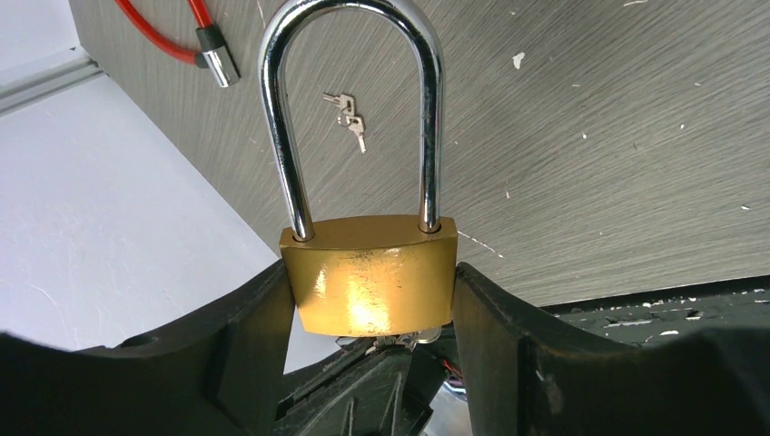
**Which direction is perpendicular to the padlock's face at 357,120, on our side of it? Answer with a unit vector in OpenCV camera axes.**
[-0.58, 0.59, -0.55]

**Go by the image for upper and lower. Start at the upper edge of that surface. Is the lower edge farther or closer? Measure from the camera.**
Farther

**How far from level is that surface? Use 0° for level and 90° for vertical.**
0 degrees

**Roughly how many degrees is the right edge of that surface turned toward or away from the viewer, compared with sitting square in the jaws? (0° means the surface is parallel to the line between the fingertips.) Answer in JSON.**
{"direction": "toward", "degrees": 36}

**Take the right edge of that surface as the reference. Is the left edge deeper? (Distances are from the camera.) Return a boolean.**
True

